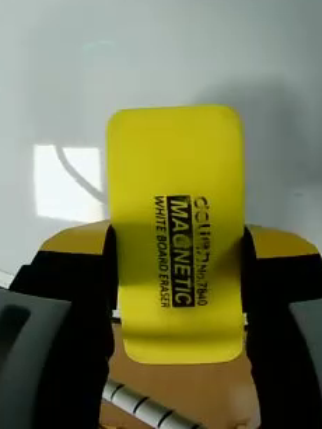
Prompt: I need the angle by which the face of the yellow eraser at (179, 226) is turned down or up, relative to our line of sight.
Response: 14° down

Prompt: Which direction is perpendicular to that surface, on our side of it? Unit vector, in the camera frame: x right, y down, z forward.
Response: [-0.04, 0.20, -0.98]

